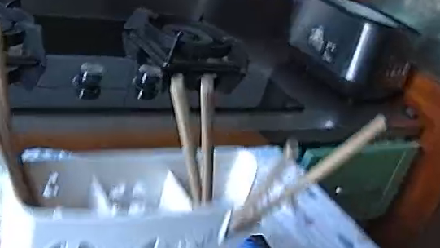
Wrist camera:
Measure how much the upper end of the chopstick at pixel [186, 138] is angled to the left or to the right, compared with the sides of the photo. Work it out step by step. Ends: upper [174, 75]; lower [197, 202]
Result: left by 10 degrees
